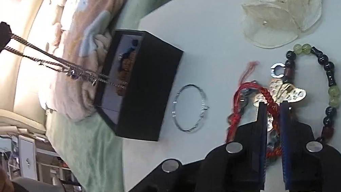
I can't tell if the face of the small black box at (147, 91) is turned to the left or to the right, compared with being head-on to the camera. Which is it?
To the right

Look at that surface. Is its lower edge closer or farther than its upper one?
Farther

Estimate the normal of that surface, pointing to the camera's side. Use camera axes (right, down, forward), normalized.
(0.54, 0.26, -0.80)

